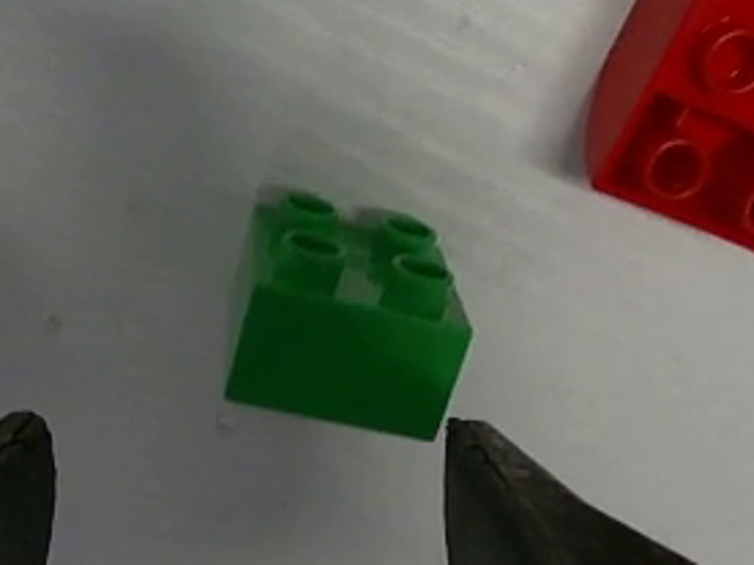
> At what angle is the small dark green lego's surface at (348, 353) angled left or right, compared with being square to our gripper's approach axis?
3 degrees right
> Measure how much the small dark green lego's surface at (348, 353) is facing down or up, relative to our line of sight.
28 degrees down
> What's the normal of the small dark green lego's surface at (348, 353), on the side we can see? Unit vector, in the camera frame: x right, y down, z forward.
x=0.11, y=0.40, z=-0.91
